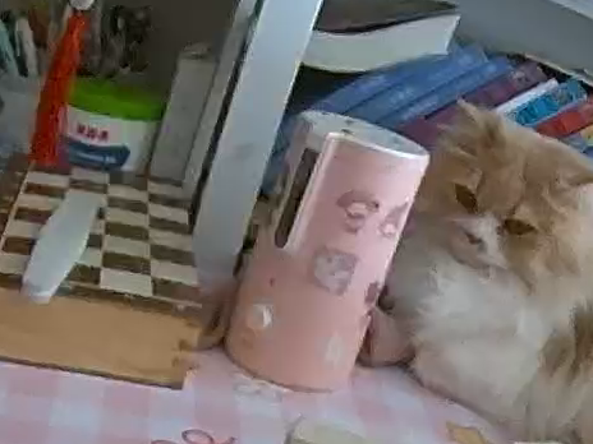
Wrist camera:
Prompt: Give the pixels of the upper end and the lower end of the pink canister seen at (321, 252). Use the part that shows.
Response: (365, 122) and (279, 383)

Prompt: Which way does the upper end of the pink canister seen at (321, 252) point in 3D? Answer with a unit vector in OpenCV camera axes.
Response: (0.28, -0.92, -0.27)

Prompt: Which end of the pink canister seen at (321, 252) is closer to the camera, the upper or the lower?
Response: Upper.

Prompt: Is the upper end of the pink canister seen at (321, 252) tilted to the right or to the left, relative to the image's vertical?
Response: Right.

